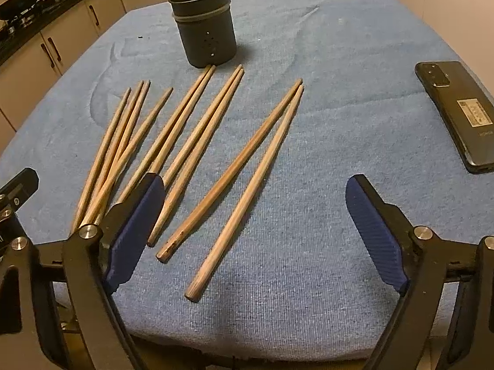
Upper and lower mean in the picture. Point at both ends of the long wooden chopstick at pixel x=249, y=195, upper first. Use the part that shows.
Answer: x=304, y=85 and x=189, y=299
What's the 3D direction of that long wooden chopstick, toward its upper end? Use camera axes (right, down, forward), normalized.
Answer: [0.42, -0.78, 0.47]
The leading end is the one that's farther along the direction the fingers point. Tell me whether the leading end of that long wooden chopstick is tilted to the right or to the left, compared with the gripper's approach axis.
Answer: To the right.
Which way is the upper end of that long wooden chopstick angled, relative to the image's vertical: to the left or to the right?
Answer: To the right.
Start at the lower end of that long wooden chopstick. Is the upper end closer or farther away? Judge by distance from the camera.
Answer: Farther away.
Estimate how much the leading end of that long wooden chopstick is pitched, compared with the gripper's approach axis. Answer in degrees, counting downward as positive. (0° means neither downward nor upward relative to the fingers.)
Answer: -26
